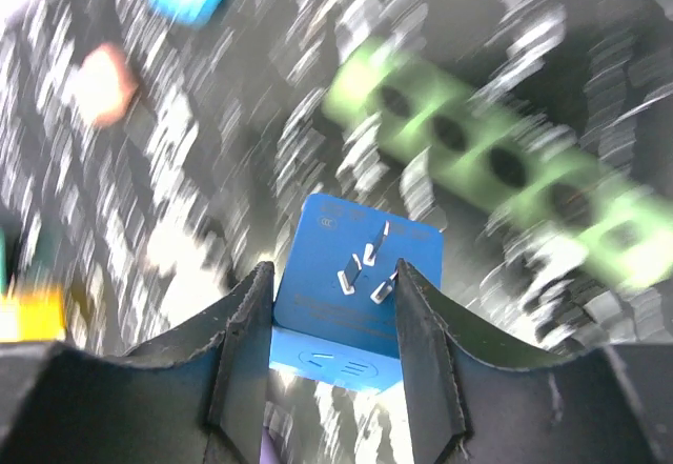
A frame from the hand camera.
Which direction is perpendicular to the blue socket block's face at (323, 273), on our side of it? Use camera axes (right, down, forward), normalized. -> [0.17, -0.51, -0.85]
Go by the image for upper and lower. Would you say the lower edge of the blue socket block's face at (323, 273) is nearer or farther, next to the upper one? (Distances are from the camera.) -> nearer
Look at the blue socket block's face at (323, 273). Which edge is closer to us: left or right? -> left
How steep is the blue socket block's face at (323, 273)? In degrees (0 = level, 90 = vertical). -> 53 degrees
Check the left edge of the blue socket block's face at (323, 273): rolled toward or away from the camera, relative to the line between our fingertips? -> toward
